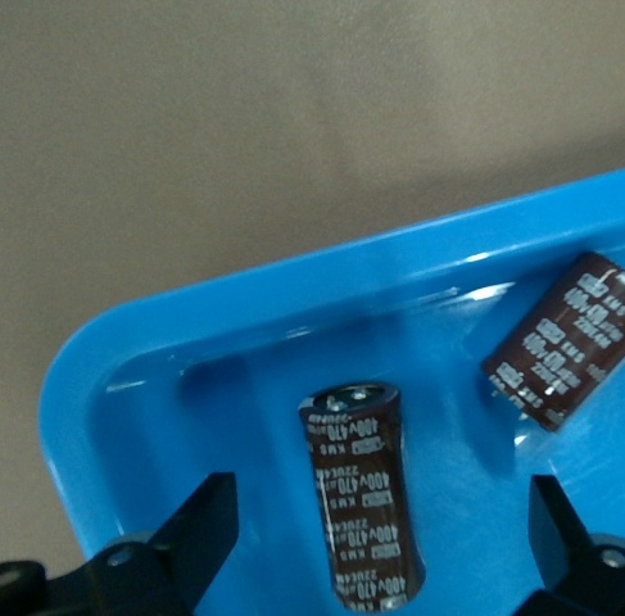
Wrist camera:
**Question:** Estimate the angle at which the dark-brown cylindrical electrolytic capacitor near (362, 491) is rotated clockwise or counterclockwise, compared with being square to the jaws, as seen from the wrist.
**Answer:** 4° counterclockwise

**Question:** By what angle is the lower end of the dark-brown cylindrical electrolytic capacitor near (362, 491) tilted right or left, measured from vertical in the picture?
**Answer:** 7° right

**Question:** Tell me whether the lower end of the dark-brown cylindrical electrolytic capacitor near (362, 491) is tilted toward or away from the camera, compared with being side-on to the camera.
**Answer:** away from the camera

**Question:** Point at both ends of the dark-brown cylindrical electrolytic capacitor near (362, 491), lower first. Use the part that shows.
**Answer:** (378, 612) and (349, 384)

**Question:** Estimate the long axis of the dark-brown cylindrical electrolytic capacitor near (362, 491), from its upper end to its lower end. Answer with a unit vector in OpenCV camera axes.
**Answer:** (0.13, 0.98, 0.16)

